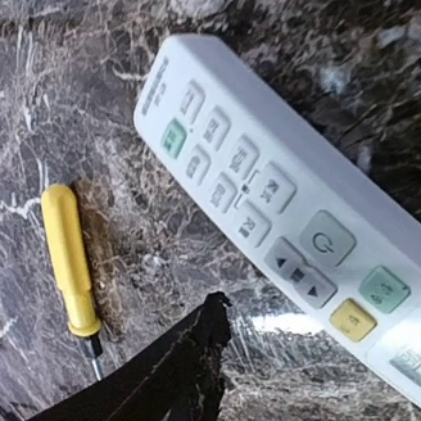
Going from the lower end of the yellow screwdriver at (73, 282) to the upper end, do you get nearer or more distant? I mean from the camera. Nearer.
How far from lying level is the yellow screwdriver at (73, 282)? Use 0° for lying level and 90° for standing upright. 1 degree.
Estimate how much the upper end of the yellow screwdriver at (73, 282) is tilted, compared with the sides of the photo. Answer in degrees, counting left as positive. 13
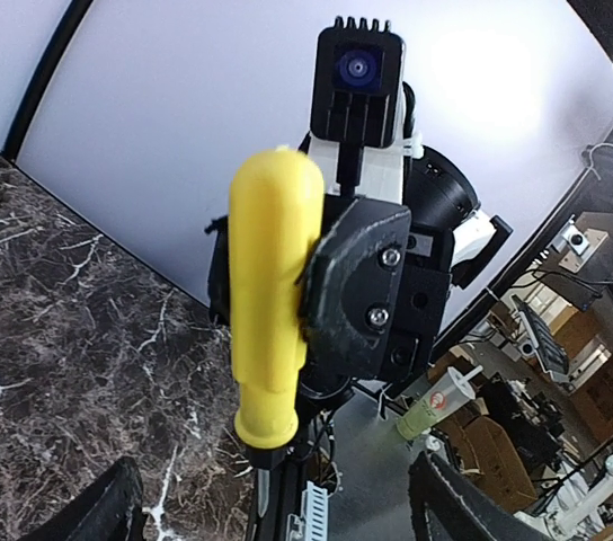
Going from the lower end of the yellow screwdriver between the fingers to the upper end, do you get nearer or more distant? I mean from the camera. Nearer.
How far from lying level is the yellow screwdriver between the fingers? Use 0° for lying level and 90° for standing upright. 55 degrees.
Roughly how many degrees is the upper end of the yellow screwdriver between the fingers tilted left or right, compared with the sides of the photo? Right by 1 degree.
